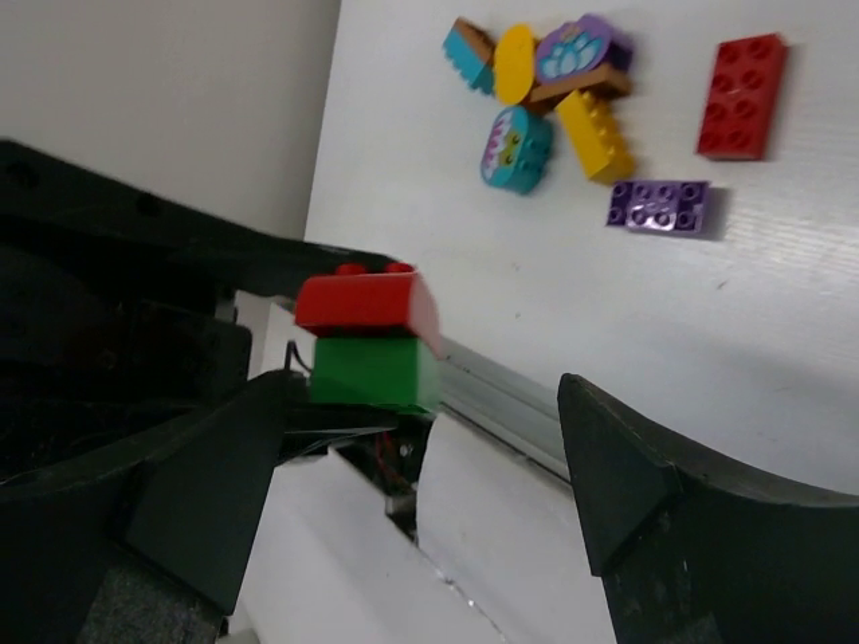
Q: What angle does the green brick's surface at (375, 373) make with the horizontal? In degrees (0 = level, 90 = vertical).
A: 37 degrees
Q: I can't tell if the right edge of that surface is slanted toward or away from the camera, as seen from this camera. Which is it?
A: Toward the camera
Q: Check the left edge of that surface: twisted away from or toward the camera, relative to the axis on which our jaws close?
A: Away from the camera
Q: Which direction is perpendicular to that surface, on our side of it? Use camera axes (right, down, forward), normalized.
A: x=-0.23, y=-0.05, z=-0.97
